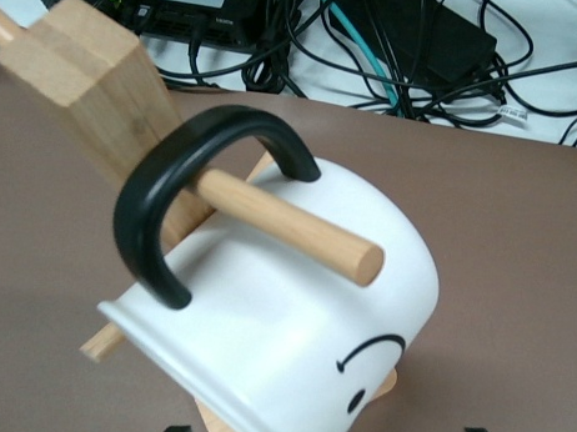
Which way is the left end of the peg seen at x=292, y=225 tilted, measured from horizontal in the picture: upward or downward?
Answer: up
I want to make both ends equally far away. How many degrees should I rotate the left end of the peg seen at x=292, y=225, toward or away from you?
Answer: turn it toward me by 45°
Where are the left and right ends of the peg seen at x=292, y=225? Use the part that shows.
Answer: x=198, y=178 and x=380, y=269
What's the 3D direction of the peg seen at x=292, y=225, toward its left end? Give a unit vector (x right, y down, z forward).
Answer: x=-0.66, y=-0.32, z=0.68
